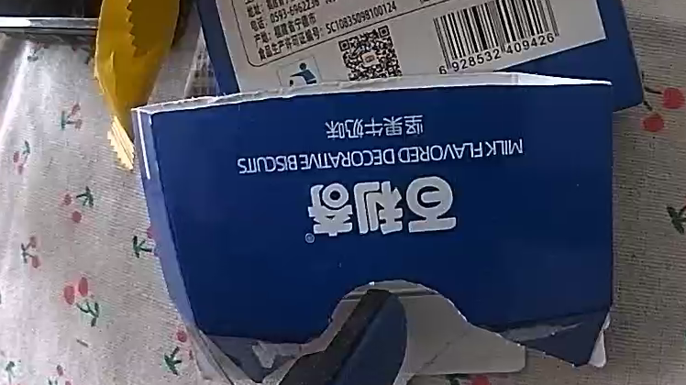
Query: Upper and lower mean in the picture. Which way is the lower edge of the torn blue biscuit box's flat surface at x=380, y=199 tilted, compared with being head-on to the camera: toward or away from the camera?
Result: Away.
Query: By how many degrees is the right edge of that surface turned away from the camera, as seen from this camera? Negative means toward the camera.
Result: -8
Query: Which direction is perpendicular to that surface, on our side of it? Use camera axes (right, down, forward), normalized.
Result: (-0.19, 0.29, -0.94)
